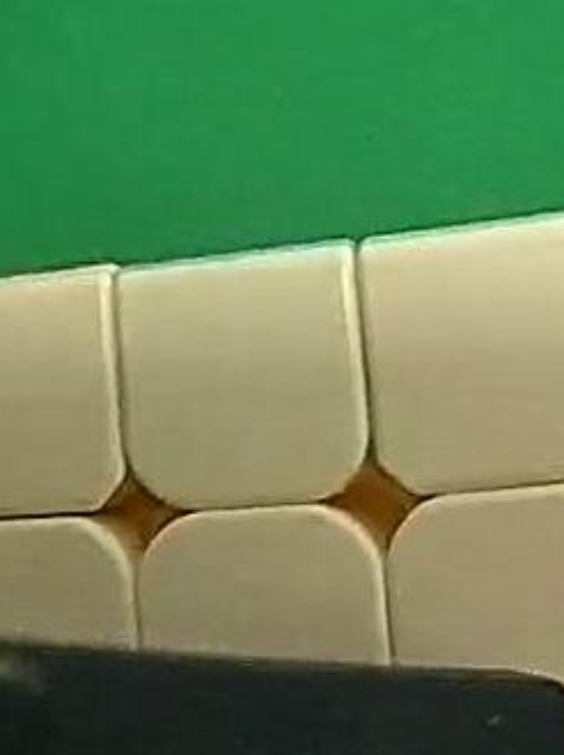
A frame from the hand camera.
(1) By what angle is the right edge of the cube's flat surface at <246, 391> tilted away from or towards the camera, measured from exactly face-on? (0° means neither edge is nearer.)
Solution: Towards the camera by 19 degrees.
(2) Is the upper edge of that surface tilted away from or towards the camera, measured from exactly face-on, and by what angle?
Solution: Towards the camera by 2 degrees.
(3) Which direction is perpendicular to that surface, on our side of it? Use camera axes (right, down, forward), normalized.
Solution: x=-0.31, y=0.02, z=-0.95
